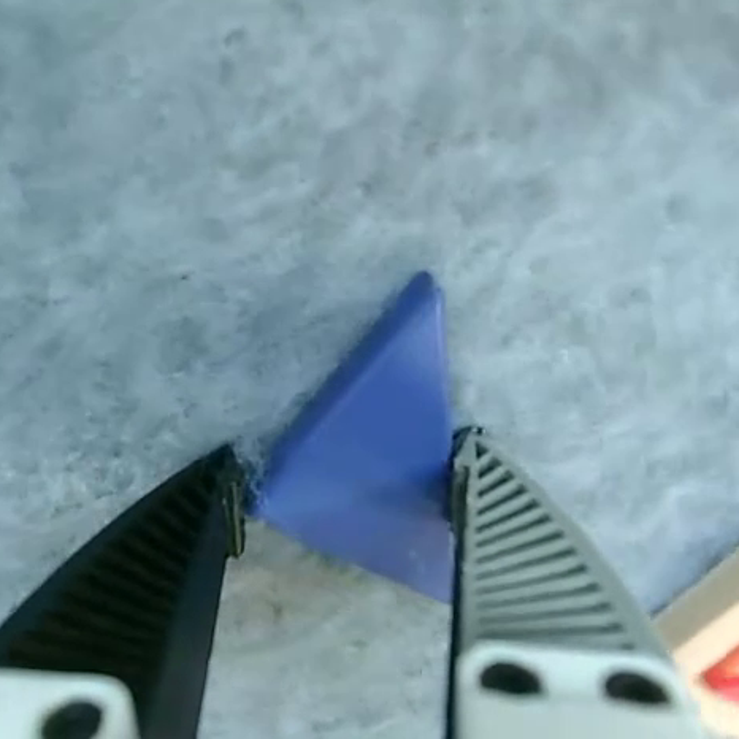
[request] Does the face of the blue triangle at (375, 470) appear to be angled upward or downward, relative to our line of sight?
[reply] downward
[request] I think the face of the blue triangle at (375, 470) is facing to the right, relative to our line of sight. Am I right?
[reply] yes
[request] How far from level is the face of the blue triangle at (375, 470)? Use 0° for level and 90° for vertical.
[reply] 2 degrees
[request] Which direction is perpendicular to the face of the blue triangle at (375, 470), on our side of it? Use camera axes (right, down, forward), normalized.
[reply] x=0.13, y=0.50, z=-0.85
